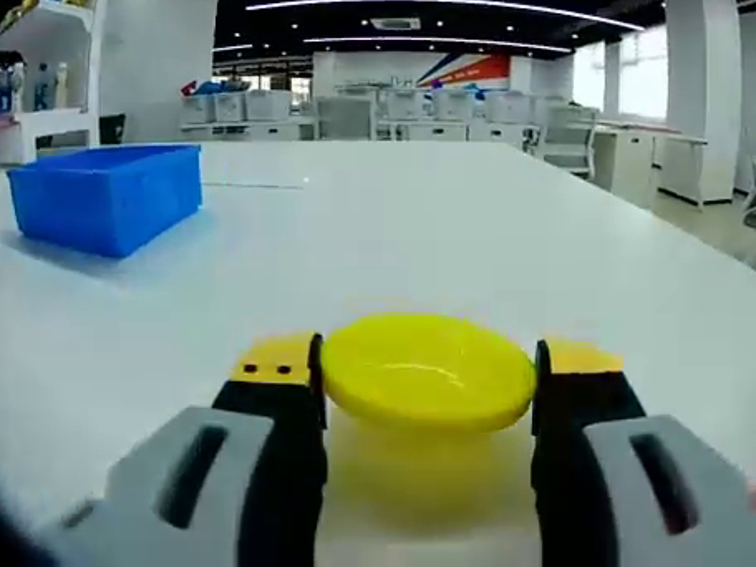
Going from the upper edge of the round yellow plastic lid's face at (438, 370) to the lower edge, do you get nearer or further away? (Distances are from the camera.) nearer
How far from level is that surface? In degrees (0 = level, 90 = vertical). 4°
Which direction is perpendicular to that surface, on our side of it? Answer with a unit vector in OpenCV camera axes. (0.03, -0.90, -0.45)
